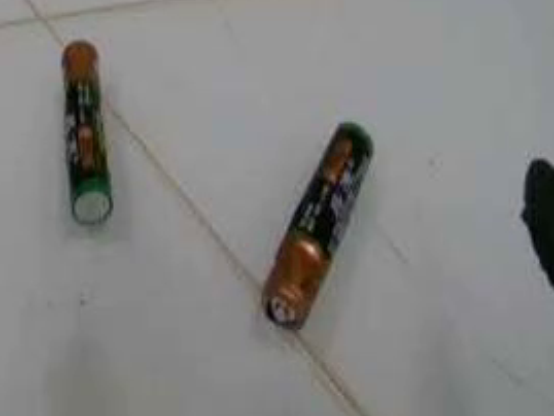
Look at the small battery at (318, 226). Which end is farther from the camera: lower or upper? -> Upper
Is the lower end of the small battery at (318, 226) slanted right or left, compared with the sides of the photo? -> Left
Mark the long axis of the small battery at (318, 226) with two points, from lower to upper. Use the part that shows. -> (276, 324) and (361, 127)
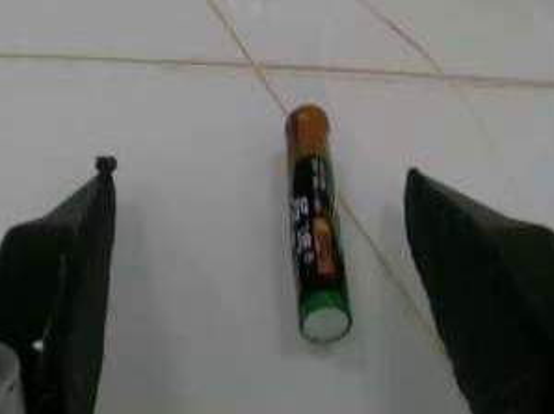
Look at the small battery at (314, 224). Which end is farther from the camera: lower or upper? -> Upper
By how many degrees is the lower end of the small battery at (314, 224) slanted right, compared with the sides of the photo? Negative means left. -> 5
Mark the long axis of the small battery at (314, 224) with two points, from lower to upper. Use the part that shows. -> (325, 344) and (303, 105)
